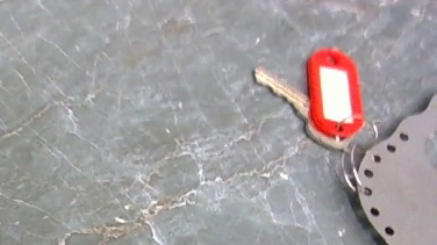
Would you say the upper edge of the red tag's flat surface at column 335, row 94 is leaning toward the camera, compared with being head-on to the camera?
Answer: no
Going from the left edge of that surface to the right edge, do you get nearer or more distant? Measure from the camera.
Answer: more distant
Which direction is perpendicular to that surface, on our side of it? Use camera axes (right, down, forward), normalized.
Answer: (0.47, -0.55, -0.69)
